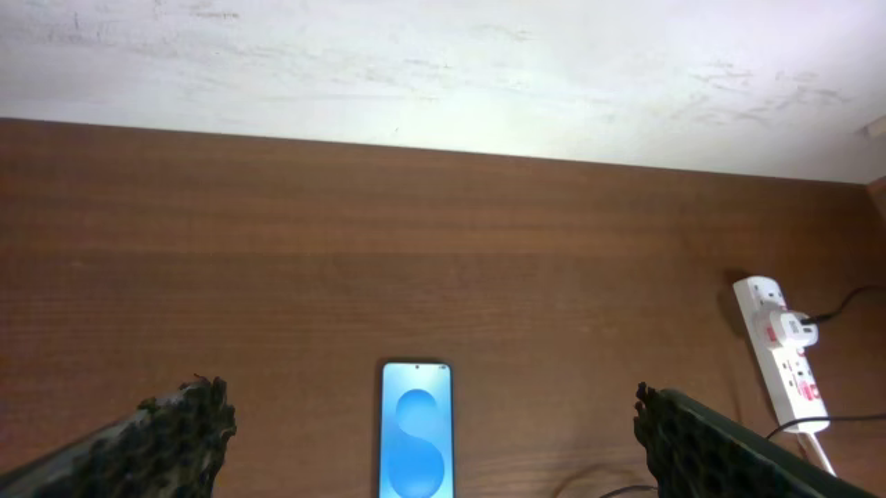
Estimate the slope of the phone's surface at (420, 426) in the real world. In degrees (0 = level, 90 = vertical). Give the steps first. Normal (right, down, forward): x=0.25, y=-0.38, z=-0.89
Up: x=0.27, y=-0.39, z=-0.88
Result: 2°.
